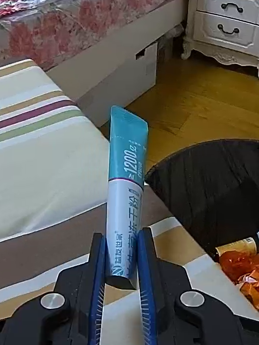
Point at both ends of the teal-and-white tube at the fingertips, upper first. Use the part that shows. column 130, row 107 and column 119, row 288
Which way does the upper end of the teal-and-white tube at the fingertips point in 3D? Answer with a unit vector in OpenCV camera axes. (0.04, -0.77, 0.64)
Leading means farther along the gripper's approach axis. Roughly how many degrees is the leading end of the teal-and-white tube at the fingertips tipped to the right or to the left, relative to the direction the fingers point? 4 degrees right
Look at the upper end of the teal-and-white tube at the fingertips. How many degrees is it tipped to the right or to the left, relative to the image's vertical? 4 degrees right
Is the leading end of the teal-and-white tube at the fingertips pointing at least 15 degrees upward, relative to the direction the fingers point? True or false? true
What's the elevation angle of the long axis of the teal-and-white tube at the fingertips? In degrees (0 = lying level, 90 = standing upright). 4 degrees
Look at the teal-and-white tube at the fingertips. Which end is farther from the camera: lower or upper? upper
